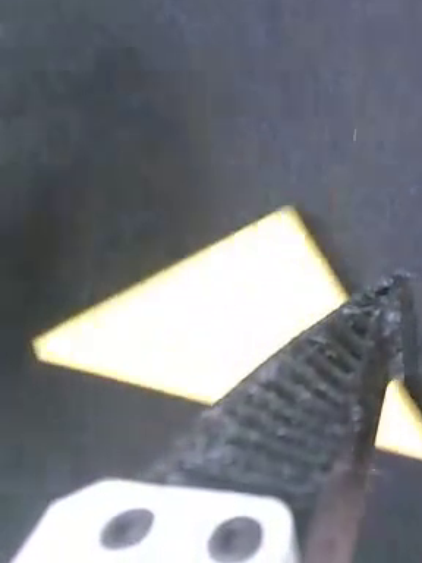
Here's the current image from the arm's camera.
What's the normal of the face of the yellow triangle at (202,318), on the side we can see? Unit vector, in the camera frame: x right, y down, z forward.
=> x=-0.39, y=0.28, z=-0.88
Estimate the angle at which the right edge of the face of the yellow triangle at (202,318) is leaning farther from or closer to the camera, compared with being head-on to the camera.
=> 24° closer
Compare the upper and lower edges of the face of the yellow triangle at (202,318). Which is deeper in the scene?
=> lower
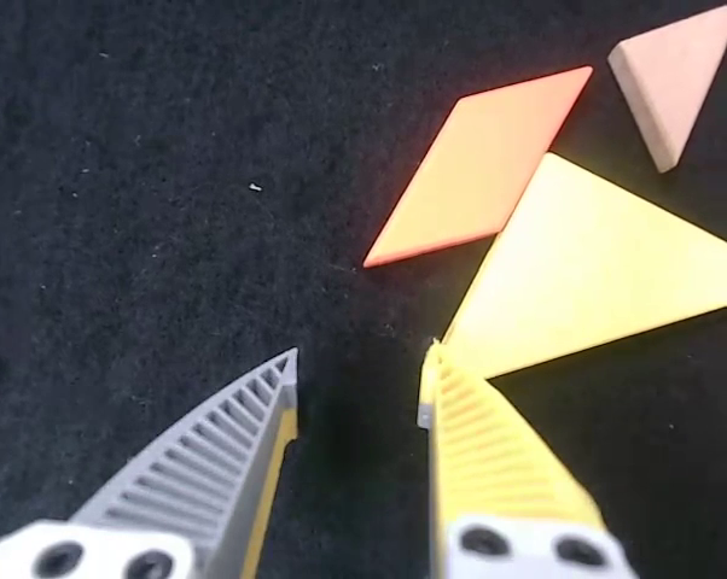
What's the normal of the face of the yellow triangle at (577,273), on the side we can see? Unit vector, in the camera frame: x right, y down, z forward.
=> x=0.03, y=-0.09, z=-1.00
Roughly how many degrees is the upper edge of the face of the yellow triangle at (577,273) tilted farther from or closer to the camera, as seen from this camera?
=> 7° farther
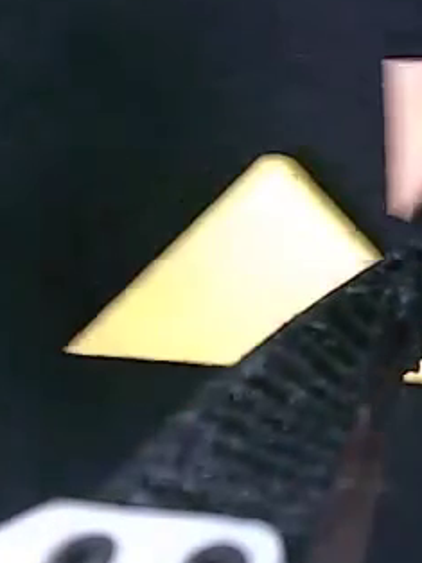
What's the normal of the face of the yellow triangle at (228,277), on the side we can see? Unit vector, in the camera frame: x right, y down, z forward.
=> x=-0.44, y=0.19, z=-0.88
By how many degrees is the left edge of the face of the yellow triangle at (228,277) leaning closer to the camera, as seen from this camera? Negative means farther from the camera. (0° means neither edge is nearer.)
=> -25
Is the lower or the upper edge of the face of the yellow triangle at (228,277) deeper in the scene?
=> lower
